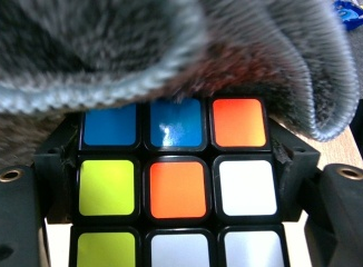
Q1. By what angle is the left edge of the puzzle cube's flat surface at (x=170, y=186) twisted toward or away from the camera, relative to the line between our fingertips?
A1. 0 degrees

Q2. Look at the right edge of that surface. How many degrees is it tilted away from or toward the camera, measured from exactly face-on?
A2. 5 degrees away

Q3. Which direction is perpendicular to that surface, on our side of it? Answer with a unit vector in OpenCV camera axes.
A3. x=0.13, y=-0.27, z=-0.95

